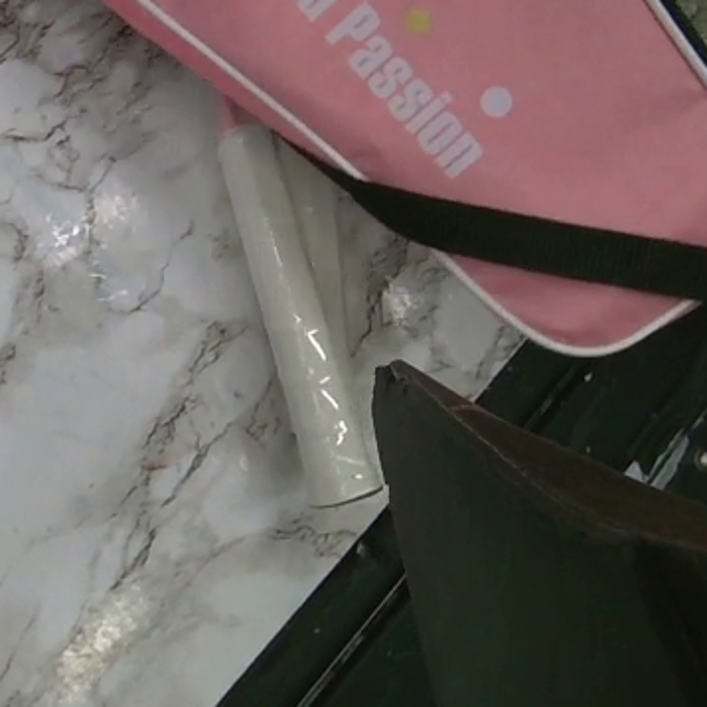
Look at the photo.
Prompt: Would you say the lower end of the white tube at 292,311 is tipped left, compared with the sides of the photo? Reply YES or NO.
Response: NO

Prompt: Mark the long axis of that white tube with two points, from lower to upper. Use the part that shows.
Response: 351,501 and 235,127

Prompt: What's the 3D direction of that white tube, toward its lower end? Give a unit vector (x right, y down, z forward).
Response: [0.29, 0.95, -0.06]

